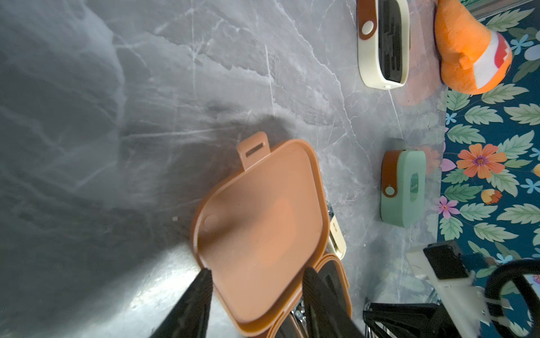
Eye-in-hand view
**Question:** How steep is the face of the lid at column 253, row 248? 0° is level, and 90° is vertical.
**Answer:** 4°

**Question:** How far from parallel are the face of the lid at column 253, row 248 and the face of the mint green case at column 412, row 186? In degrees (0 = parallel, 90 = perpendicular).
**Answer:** 3°

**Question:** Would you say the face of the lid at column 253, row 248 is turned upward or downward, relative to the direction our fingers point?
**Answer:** up

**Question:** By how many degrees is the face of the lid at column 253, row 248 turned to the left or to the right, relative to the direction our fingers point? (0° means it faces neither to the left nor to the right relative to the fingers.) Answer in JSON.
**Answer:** {"direction": "right", "degrees": 39}

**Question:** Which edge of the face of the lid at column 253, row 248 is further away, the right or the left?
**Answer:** right

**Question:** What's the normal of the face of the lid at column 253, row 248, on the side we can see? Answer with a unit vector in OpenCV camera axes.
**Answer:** x=0.62, y=-0.01, z=-0.78

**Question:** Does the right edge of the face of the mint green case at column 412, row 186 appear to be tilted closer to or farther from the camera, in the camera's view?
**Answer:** farther

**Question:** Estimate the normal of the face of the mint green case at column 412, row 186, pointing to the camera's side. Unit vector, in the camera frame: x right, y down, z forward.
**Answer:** x=0.62, y=0.05, z=-0.79

